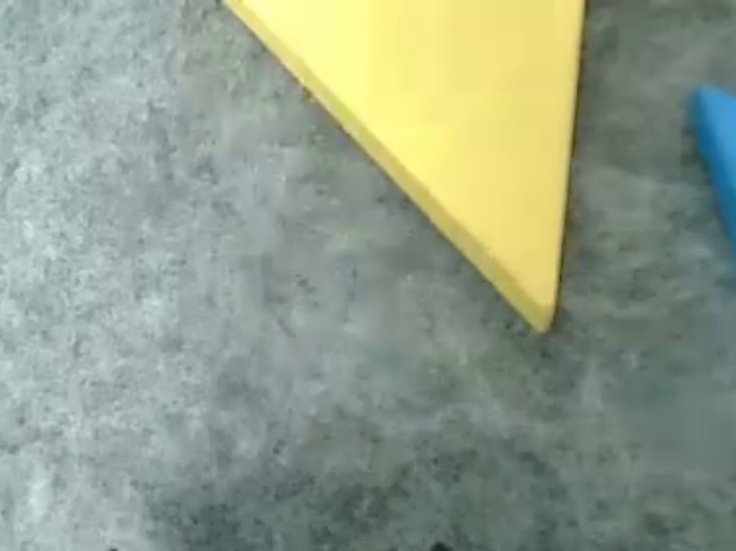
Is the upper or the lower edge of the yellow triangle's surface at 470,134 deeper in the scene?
the upper edge
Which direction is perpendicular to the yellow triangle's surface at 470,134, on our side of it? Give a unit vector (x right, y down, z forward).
(-0.09, -0.31, -0.95)
